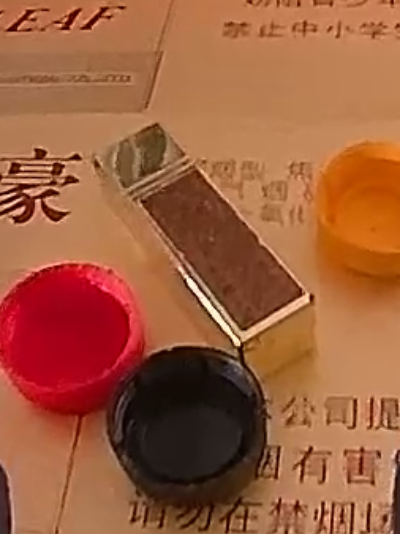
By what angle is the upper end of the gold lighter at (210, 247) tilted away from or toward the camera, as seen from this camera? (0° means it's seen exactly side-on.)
Away by 34°
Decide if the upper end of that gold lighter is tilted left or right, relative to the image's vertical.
Left
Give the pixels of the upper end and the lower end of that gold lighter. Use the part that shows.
(119, 135) and (301, 358)
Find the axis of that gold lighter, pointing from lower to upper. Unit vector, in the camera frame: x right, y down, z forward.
[-0.52, -0.66, 0.54]
